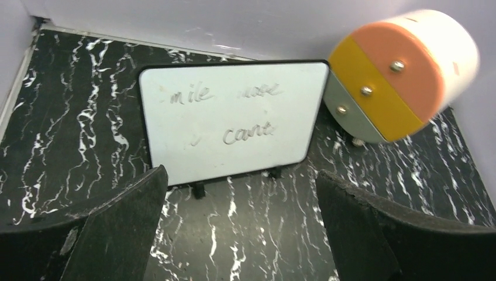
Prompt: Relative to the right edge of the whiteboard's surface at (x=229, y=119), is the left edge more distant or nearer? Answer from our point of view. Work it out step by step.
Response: Normal (right, down, forward): [0.36, 0.54, -0.76]
Result: Nearer.

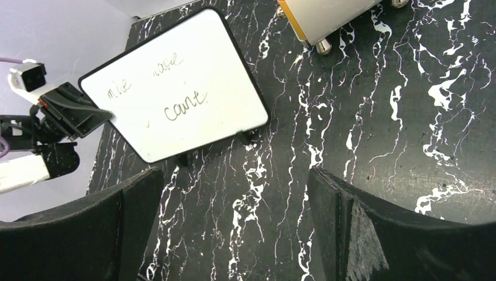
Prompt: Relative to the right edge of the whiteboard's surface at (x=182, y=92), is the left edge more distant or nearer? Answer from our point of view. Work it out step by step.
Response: Normal (right, down, forward): [-0.18, 0.56, -0.81]
Result: More distant.

